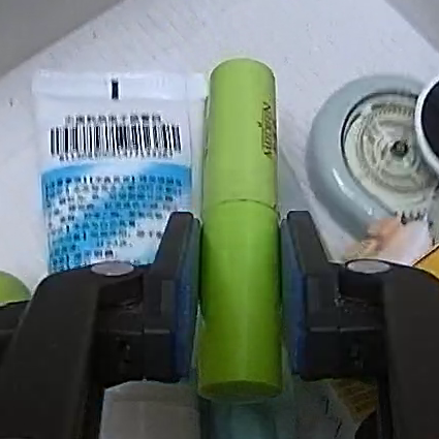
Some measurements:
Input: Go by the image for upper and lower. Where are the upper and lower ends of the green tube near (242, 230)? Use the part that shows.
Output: (236, 58) and (248, 402)
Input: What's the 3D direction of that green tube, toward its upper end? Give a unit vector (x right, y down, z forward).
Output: x=-0.01, y=-0.81, z=0.59
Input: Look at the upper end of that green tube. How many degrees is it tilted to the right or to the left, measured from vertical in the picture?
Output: left by 2 degrees
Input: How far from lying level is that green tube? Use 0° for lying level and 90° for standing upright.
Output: 18 degrees
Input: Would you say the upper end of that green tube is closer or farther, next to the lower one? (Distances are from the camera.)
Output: farther
